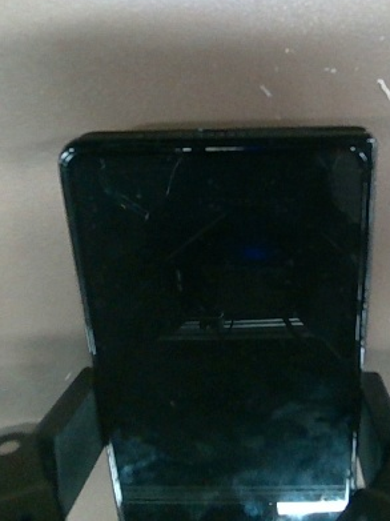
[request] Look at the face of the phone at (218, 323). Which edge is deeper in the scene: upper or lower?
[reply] Lower
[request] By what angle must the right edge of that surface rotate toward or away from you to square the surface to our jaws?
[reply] 0°
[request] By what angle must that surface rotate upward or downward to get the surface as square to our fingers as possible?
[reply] Turn it 12° up
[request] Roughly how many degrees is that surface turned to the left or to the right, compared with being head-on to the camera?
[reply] 5° left
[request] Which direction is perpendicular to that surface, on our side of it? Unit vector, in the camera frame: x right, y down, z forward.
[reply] (-0.12, 0.42, -0.90)
